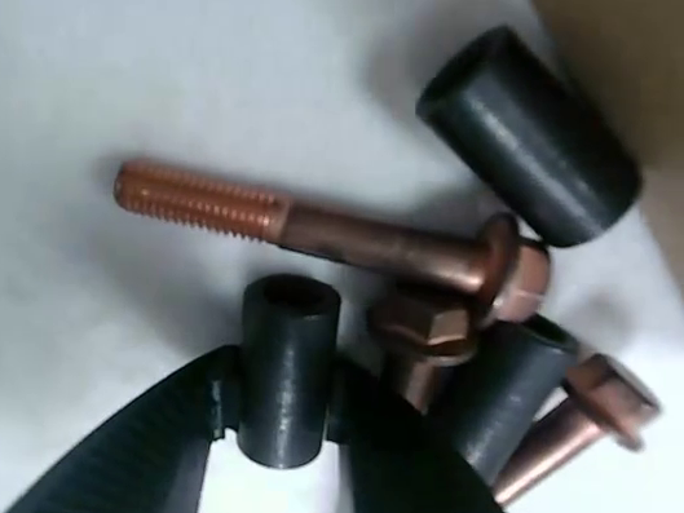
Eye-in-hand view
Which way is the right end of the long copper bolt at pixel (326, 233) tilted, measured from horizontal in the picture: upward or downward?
downward

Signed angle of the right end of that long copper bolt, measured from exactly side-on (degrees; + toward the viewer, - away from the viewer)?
-4

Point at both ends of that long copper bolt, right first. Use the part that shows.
(546, 286) and (116, 181)

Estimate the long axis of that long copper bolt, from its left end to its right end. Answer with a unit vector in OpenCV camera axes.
x=0.97, y=0.24, z=0.10

